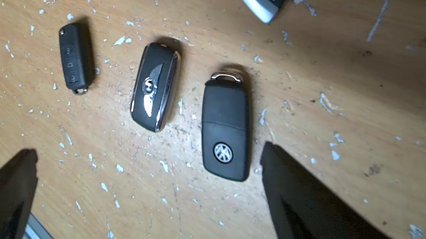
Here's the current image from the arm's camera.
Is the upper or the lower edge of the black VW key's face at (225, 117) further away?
the lower edge

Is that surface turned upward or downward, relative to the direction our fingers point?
upward

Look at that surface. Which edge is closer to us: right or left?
the right edge

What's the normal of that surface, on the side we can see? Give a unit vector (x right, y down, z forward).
x=-0.26, y=0.29, z=-0.92

